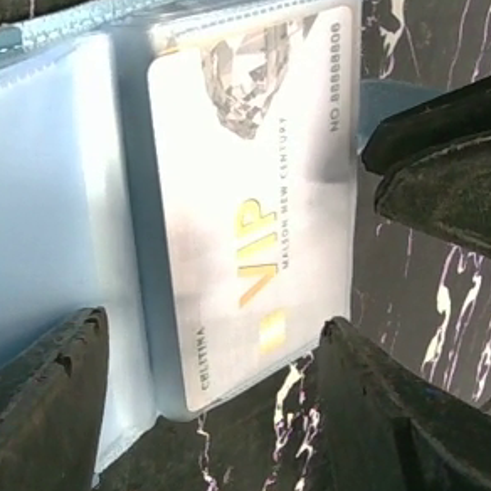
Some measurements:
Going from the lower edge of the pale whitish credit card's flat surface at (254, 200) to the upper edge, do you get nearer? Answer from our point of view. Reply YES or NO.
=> YES
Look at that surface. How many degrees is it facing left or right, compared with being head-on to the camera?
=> right by 48°
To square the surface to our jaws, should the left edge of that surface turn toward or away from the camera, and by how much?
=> turn it away from the camera by 43°
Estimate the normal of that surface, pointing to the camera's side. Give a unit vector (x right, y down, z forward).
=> [0.70, 0.35, -0.62]
